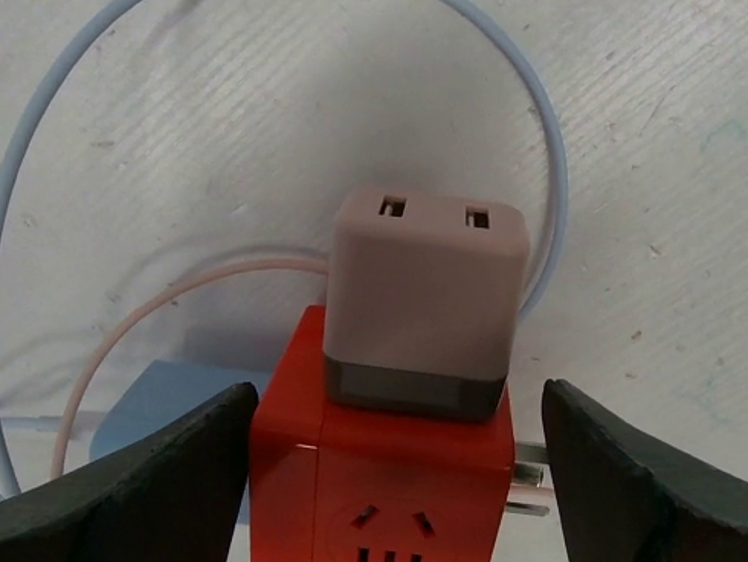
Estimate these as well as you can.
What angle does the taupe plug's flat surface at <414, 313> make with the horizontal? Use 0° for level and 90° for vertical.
7°
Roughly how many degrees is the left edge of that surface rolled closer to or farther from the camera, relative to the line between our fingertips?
2° farther from the camera
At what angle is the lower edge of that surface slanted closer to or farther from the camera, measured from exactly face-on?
23° farther from the camera
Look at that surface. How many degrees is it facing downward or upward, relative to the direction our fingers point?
28° upward
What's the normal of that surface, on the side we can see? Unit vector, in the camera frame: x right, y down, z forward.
[-0.12, 0.34, -0.93]
